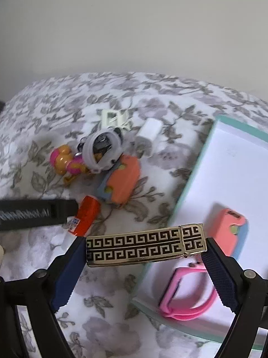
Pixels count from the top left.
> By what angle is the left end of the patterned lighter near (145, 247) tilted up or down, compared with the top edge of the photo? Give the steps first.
Ends: left (85, 253); right (205, 237)
Result: Down by 8 degrees
